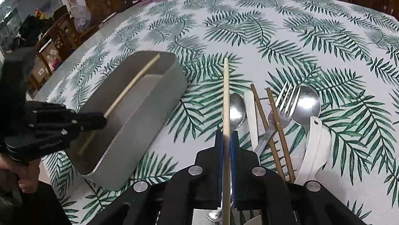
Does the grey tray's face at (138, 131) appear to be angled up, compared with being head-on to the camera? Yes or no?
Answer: No.
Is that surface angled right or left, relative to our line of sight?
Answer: Right.
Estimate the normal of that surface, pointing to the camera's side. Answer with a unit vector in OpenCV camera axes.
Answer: x=0.83, y=0.24, z=-0.50
